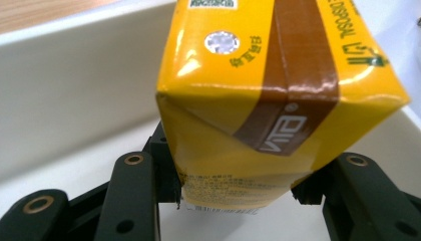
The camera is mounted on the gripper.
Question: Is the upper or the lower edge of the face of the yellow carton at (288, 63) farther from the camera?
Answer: Upper.

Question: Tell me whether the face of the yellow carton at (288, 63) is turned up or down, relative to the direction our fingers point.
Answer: Up.

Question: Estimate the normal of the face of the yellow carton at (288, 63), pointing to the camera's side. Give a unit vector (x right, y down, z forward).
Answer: [0.03, -0.43, -0.90]

